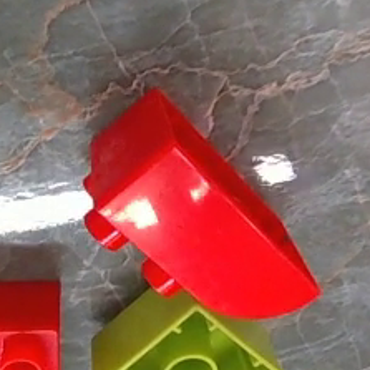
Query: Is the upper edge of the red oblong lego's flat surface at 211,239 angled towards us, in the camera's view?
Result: yep
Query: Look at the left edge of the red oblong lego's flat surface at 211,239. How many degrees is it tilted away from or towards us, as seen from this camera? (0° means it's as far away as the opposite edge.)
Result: towards by 10 degrees
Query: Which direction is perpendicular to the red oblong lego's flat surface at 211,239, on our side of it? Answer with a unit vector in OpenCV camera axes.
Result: [0.11, 0.43, -0.89]
